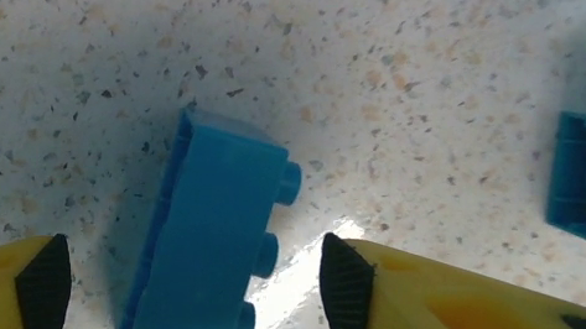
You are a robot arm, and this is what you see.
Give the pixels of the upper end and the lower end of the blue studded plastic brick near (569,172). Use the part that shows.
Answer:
(573,113) and (564,233)
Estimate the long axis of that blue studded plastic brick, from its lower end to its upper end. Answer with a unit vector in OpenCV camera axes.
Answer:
[0.09, -0.98, -0.16]
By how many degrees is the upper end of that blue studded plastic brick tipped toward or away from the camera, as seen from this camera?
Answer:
toward by 6°
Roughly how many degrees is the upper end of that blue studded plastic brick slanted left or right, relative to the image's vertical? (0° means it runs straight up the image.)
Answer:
right by 5°
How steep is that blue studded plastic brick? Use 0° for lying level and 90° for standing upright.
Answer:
3°
